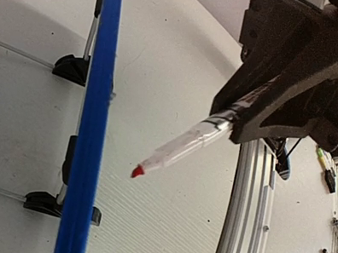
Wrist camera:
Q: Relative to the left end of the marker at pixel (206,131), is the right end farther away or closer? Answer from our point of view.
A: farther away
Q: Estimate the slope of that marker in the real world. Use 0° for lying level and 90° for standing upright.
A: 22 degrees
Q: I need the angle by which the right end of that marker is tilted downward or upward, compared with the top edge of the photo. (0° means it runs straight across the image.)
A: 35 degrees up
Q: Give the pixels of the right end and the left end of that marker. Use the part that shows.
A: (278,79) and (132,179)
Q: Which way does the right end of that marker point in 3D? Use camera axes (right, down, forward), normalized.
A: [0.76, -0.46, 0.46]
